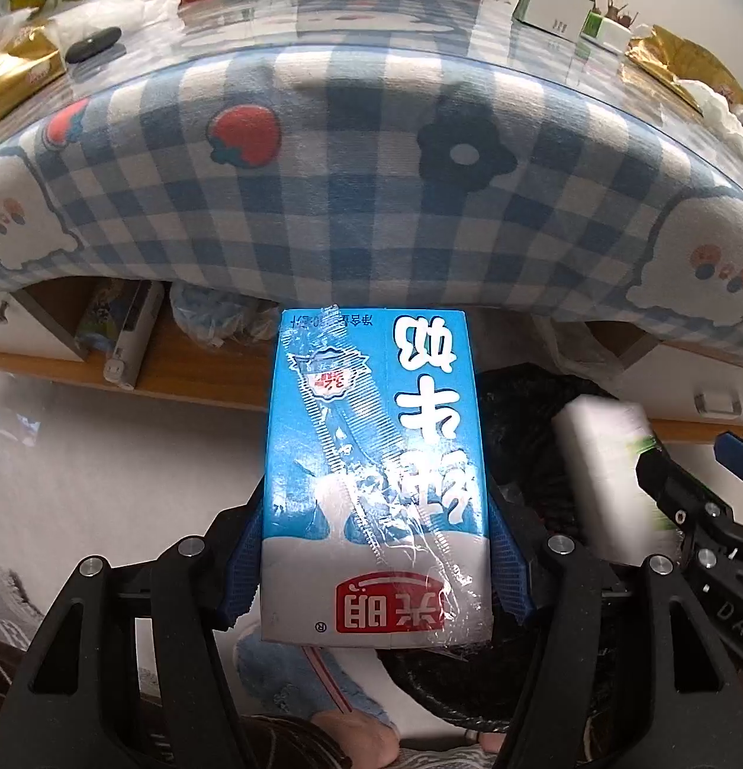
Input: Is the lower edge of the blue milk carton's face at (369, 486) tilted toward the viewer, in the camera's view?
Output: yep
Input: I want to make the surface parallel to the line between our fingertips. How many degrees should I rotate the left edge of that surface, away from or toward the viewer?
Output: 0 degrees
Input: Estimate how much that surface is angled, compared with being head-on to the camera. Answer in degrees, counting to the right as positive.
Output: 0
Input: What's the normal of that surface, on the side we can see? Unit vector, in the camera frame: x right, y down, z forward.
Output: [0.01, -0.43, -0.90]
